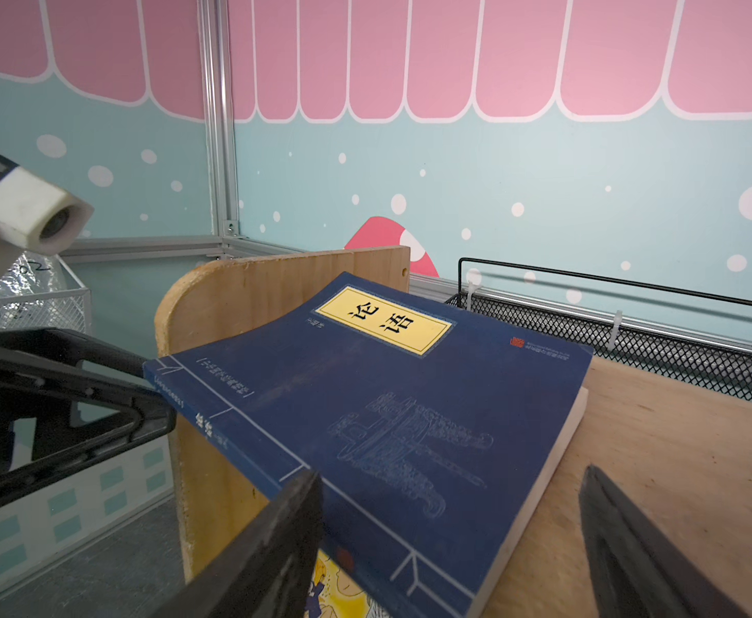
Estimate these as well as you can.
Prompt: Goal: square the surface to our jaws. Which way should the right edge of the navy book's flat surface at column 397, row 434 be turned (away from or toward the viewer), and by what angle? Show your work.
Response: Normal (right, down, forward): [-0.06, -0.90, -0.42]
Line between the fingertips: [0.98, 0.00, -0.20]
Result: turn it 2 deg toward the viewer

